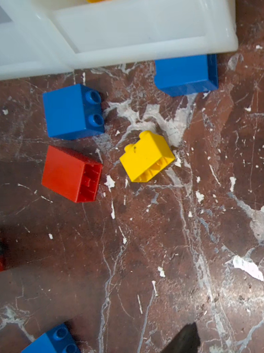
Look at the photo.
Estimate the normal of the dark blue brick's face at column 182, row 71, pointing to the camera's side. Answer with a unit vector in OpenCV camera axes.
(-0.70, 0.02, -0.72)
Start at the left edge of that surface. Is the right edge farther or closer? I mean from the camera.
Closer
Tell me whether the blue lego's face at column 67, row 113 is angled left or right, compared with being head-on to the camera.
Left
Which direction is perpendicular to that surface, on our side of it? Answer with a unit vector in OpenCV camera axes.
(-0.70, 0.00, -0.72)
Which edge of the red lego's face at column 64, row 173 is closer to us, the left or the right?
The right edge
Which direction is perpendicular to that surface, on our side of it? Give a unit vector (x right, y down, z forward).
(-0.70, 0.01, -0.71)
